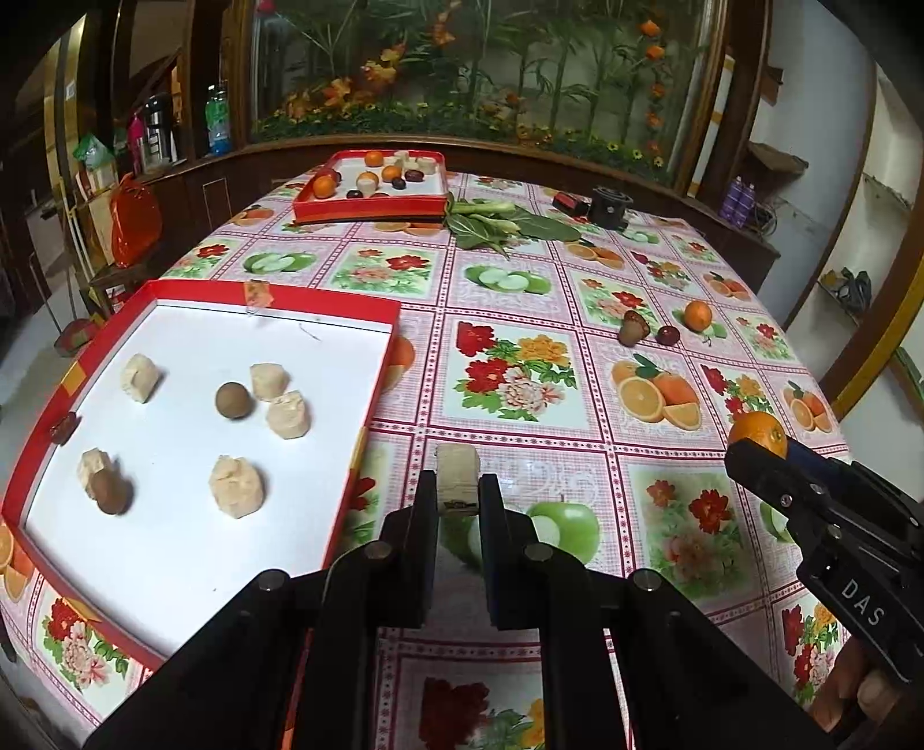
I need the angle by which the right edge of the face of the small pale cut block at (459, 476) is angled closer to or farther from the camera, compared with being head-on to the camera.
0 degrees
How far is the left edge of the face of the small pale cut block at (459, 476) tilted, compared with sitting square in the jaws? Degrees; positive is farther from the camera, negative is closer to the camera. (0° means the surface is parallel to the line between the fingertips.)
1
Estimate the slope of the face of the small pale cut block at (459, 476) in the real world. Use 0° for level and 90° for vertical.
10 degrees
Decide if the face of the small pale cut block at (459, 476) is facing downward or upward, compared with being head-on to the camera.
up
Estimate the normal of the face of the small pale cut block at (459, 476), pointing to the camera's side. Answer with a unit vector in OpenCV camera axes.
(0.01, -0.60, -0.80)
